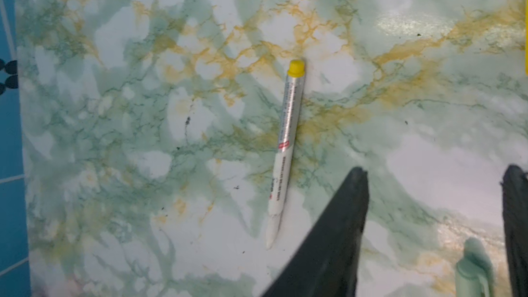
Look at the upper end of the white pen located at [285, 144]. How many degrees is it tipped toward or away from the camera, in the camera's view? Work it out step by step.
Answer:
Ends: upper [297, 59]; lower [270, 248]
Axis, lower to upper (right, down, forward): (0.04, -0.81, -0.58)
Result: toward the camera by 37°
